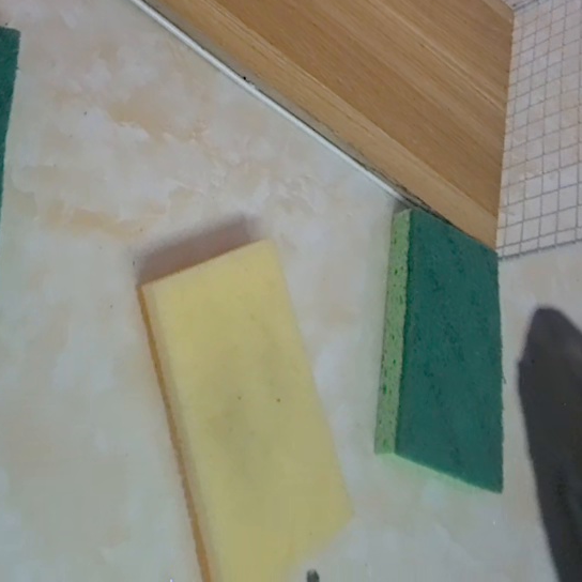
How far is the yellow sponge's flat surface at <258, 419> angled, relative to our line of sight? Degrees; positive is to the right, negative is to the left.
34
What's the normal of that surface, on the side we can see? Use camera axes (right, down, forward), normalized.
[0.59, -0.11, -0.80]
